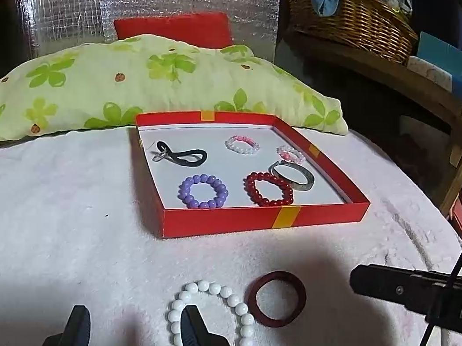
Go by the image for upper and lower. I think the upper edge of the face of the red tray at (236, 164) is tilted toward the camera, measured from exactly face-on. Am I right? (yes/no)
No
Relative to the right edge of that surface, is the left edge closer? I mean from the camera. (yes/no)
Yes
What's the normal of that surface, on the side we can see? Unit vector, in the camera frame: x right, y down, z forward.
(0.18, -0.85, -0.50)
